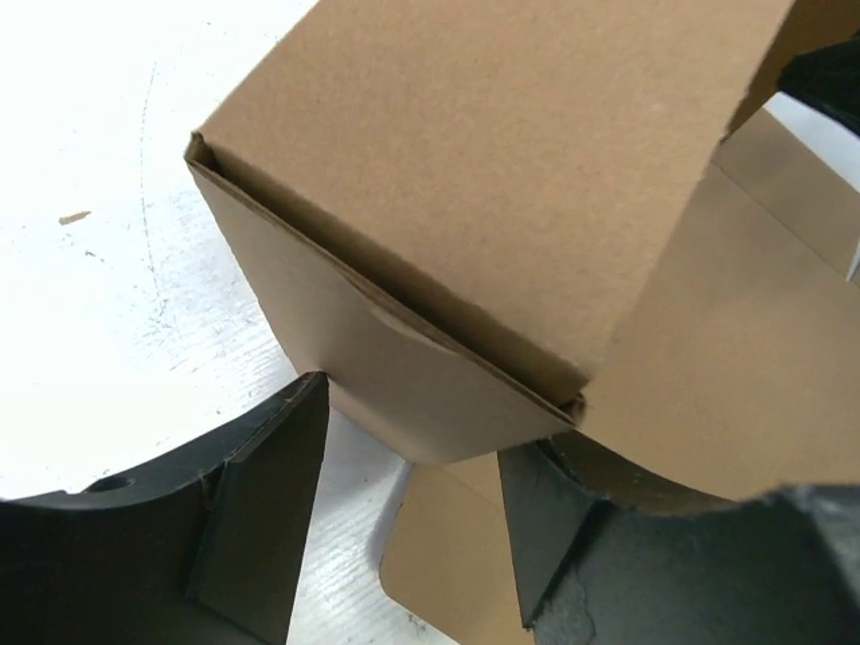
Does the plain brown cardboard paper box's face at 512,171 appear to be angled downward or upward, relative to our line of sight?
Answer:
up
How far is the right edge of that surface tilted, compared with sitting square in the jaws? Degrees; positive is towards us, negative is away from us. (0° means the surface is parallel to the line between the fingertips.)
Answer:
-2
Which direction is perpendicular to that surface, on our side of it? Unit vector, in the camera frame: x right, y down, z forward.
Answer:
(0.03, -0.34, -0.94)
